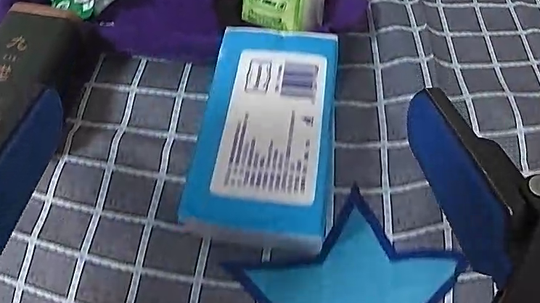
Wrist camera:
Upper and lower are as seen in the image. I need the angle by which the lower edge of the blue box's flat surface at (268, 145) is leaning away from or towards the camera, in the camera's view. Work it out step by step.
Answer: Normal (right, down, forward): (-0.02, -0.41, -0.91)
Result: 25° towards.
